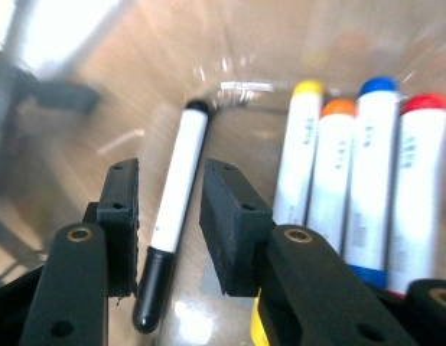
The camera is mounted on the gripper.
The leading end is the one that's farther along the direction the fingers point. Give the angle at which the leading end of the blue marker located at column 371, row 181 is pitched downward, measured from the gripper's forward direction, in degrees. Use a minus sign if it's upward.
-65

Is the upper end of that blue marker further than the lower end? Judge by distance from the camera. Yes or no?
Yes.

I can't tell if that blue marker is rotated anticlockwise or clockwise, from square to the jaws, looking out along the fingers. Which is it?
Clockwise.

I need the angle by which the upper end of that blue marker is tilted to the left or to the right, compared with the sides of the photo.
5° right.

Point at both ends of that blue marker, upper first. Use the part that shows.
column 381, row 77 and column 361, row 283

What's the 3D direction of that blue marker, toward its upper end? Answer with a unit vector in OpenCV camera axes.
(0.14, -0.98, 0.16)

